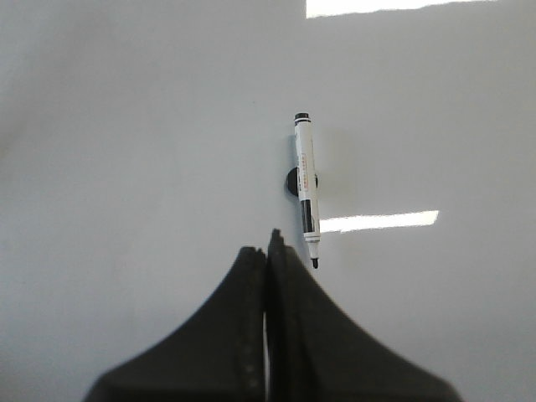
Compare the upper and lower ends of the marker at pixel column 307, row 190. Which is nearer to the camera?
lower

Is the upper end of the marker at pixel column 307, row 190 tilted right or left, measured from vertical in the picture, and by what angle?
5 degrees left

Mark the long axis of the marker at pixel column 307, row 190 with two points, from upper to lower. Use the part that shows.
column 301, row 113 and column 314, row 267

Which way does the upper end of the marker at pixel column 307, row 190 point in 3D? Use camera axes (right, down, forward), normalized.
[-0.06, -0.98, 0.18]

